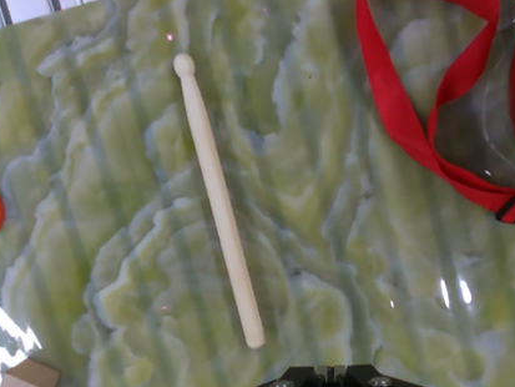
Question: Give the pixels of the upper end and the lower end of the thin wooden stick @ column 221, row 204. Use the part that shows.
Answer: column 182, row 53 and column 257, row 347

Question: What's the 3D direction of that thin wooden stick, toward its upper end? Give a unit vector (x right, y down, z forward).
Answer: [-0.23, -0.97, -0.04]

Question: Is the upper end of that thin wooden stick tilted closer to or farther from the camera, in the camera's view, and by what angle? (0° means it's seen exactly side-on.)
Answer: Closer to the camera by 3 deg.

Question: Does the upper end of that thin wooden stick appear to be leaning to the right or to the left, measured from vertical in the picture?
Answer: To the left.

